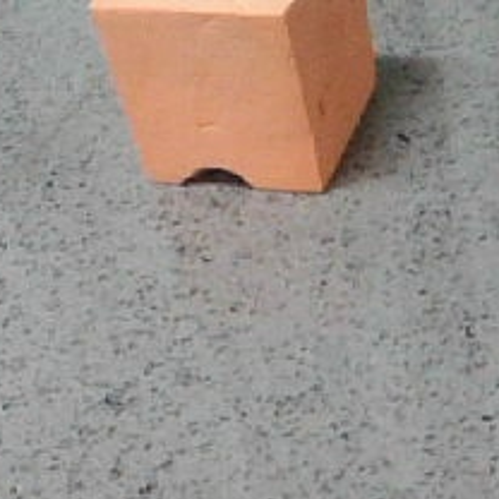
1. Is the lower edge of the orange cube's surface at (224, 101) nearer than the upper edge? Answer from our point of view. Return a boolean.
false
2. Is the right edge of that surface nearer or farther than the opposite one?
nearer
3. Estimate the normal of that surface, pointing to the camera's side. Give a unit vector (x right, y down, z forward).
x=-0.33, y=0.64, z=-0.69
